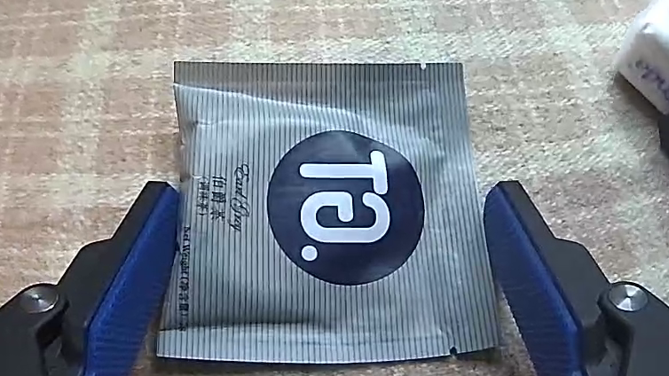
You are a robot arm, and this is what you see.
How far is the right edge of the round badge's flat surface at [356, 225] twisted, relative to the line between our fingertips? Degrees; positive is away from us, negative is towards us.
9
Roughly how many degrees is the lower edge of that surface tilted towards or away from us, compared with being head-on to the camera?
5 degrees towards
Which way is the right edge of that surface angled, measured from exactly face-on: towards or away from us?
away
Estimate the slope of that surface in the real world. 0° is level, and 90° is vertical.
15 degrees
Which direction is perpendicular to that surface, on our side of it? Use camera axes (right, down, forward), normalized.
(0.17, -0.15, -0.97)
